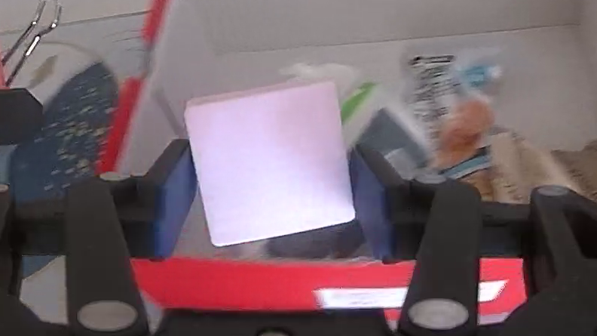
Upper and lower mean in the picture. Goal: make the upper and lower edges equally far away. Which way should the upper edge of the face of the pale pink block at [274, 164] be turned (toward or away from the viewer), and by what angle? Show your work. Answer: Normal (right, down, forward): [0.09, 0.12, -0.99]
Result: Turn it away from the viewer by 7°.
